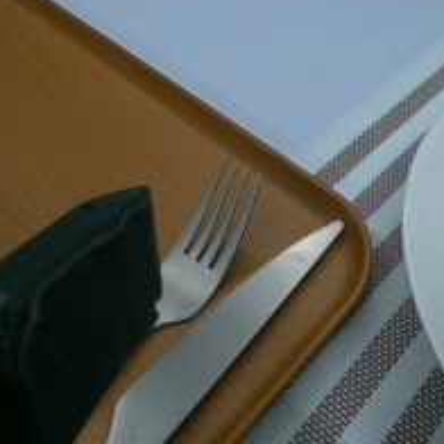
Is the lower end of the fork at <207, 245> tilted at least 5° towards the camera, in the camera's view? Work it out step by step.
Ends: lower <164, 331>; upper <246, 166>
Axis, upper to lower (right, down, forward): [-0.40, 0.85, -0.35]
Result: yes

